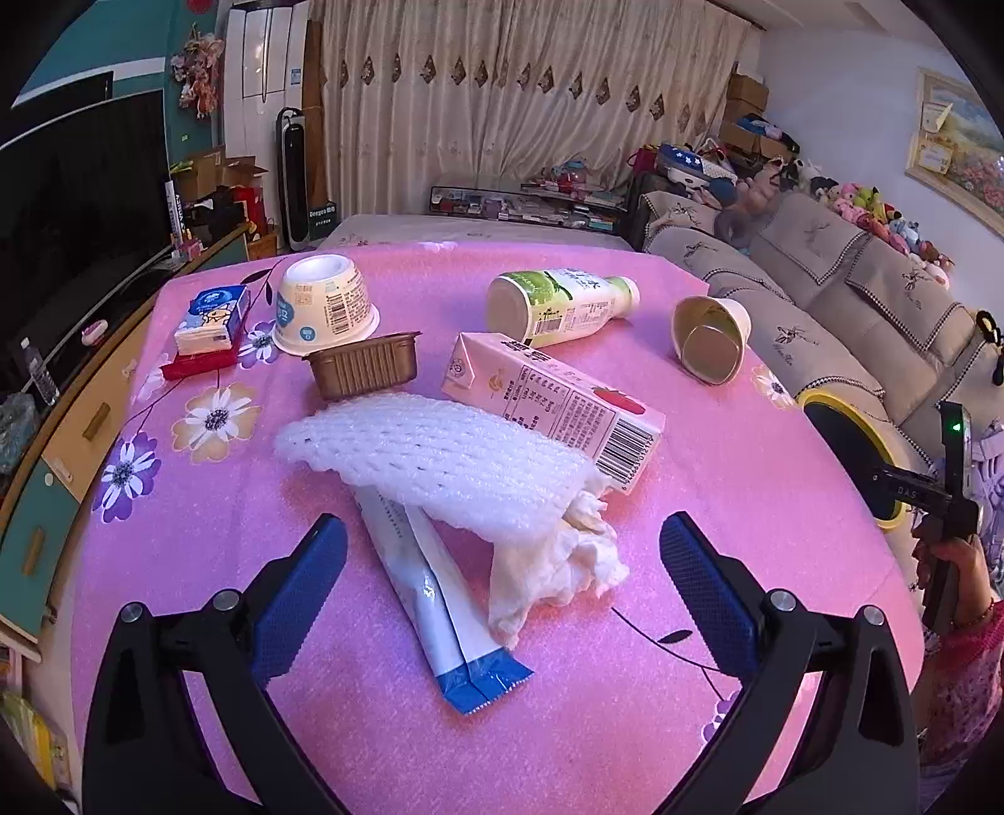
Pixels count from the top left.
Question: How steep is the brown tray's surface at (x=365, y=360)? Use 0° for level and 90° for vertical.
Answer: 54°

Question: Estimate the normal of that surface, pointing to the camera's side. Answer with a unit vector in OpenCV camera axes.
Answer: [0.45, 0.13, -0.88]

